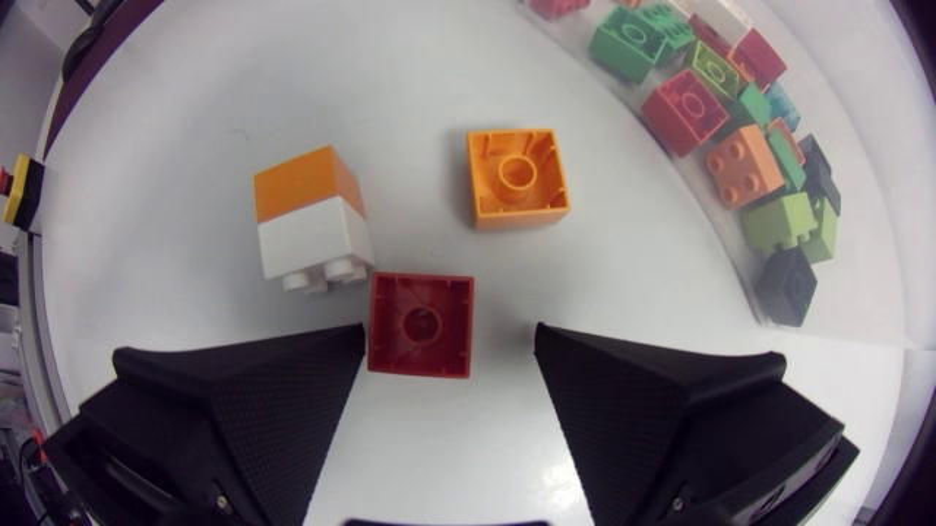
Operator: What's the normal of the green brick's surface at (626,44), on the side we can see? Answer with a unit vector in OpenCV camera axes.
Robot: [-0.82, 0.58, -0.03]
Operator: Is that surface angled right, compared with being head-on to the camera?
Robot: Nope.
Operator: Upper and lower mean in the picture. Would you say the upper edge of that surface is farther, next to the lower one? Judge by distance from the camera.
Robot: Nope.
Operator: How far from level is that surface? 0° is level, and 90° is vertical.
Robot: 85°.
